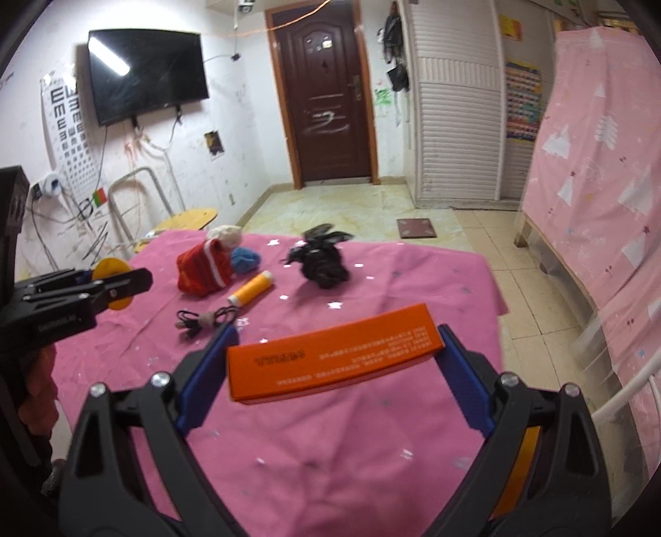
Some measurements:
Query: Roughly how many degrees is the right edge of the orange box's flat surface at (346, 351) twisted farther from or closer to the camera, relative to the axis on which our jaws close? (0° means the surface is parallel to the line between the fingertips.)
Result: closer to the camera by 1 degree
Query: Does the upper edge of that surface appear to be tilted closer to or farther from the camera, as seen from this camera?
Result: farther from the camera
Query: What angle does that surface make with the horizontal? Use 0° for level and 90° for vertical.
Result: 18 degrees
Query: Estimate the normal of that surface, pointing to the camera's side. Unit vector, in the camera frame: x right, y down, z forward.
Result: [-0.03, -0.55, -0.83]
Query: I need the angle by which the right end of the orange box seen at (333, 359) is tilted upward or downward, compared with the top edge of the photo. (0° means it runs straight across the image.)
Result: upward by 15 degrees
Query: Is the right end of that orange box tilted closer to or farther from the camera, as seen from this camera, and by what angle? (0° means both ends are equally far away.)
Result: farther from the camera by 3 degrees
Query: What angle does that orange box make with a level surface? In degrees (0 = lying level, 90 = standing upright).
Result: 1 degree
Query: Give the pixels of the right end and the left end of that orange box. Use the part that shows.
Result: (437, 326) and (227, 380)
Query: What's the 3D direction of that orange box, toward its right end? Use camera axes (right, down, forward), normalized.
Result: [0.97, -0.23, 0.12]
